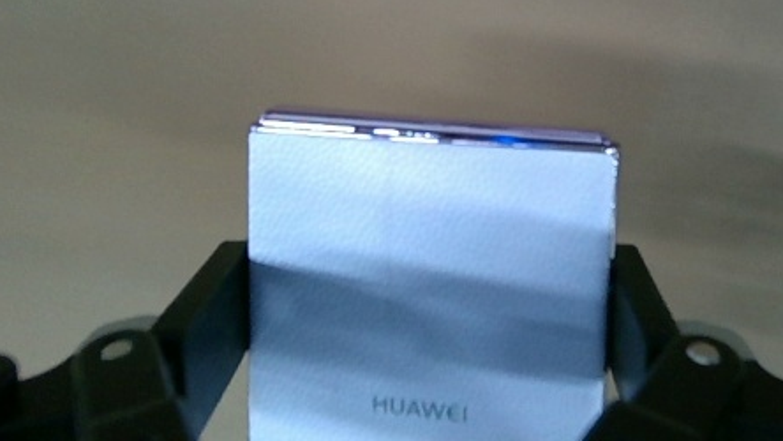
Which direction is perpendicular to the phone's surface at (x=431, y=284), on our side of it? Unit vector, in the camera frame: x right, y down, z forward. [-0.20, 0.34, -0.92]
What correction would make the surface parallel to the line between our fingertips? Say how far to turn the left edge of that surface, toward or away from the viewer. Turn it 5 degrees toward the viewer
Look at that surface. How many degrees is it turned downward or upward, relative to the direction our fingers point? 3 degrees up
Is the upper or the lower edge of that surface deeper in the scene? Lower
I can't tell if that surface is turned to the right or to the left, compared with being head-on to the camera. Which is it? Left
